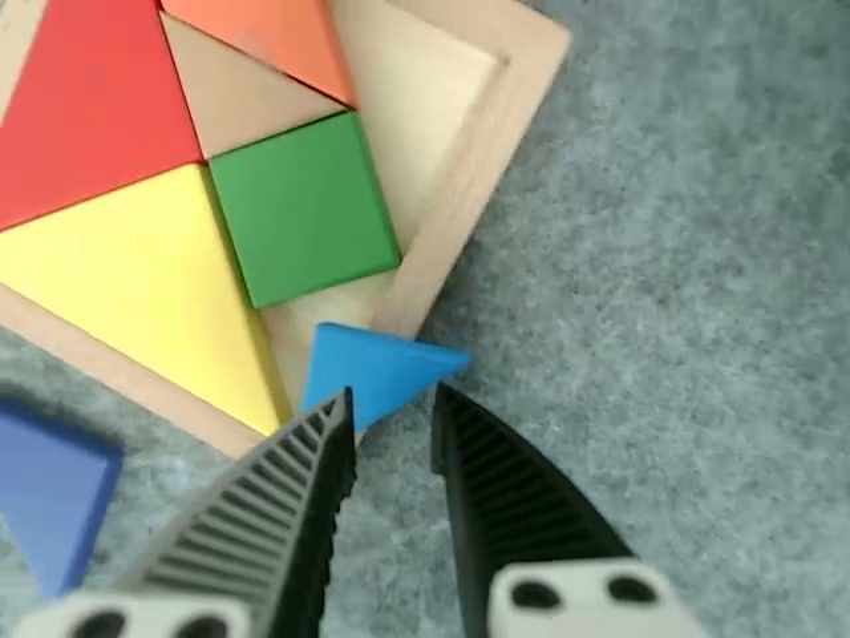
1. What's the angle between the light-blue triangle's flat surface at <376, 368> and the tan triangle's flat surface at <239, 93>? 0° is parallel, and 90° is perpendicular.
4°
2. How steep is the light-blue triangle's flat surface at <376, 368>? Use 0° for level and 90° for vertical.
4°
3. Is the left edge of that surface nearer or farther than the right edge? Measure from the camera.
farther
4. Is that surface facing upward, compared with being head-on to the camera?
no
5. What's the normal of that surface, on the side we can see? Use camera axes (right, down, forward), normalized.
(-0.16, 0.14, -0.98)
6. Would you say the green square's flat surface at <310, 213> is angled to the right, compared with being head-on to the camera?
no
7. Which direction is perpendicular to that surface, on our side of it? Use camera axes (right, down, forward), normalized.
(-0.13, 0.11, -0.99)
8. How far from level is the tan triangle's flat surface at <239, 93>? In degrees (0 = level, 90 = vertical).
1°
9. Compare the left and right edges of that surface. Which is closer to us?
right
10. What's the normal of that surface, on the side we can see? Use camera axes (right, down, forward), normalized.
(-0.10, 0.10, -0.99)
